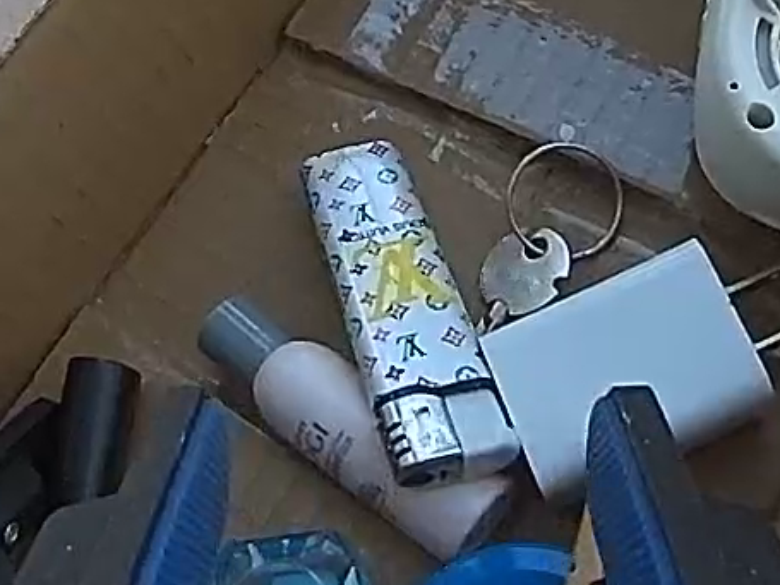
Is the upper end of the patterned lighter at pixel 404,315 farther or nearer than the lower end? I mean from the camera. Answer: Farther.
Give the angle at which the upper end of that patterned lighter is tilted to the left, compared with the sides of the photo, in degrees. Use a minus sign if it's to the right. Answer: 20
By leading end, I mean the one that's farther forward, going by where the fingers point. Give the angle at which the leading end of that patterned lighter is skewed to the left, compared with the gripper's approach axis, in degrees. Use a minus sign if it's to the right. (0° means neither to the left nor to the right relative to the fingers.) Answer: 18
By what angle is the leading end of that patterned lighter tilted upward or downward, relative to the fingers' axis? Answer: Up by 30°.
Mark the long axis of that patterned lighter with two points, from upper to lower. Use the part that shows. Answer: 344,144 and 466,484
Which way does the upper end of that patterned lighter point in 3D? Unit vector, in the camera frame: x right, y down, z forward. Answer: (-0.27, -0.76, 0.59)
